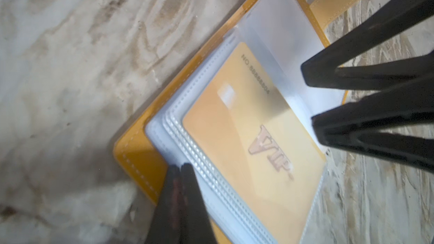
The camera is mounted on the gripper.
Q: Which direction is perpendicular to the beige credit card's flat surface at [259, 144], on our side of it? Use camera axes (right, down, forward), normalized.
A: x=0.63, y=0.01, z=-0.78
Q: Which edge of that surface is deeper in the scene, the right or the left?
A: right
